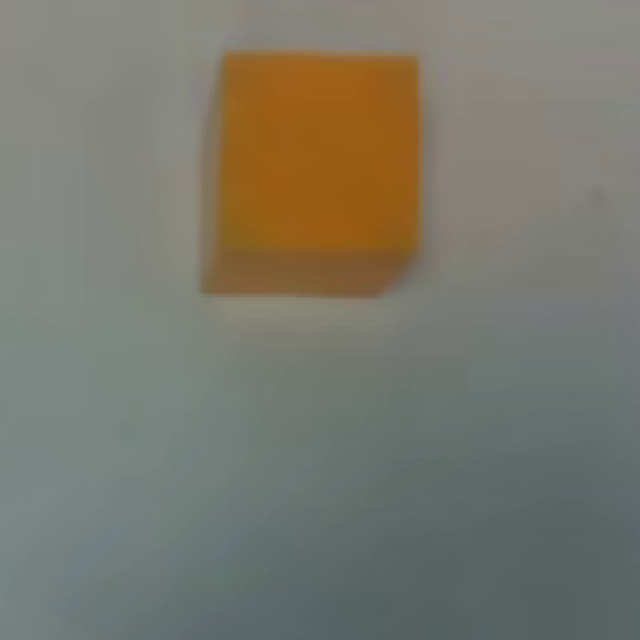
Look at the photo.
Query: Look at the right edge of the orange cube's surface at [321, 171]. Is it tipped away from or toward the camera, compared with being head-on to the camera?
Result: away
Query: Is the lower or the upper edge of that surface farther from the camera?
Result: upper
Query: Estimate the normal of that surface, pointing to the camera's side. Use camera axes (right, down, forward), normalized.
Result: [0.15, -0.26, -0.95]
